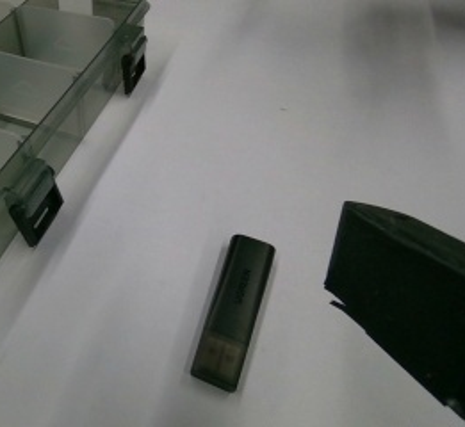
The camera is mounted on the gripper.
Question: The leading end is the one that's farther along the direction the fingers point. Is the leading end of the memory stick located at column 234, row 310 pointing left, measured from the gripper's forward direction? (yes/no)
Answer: No.

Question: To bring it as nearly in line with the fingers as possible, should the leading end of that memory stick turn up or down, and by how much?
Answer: Turn it 37° down.

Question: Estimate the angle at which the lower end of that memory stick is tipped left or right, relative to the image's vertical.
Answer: 16° left.

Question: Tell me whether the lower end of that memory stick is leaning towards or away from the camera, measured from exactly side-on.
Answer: Towards.

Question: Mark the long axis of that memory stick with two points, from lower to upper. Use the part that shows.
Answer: column 212, row 385 and column 254, row 238

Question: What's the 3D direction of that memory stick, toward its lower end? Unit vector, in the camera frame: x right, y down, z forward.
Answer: x=-0.24, y=0.74, z=-0.63

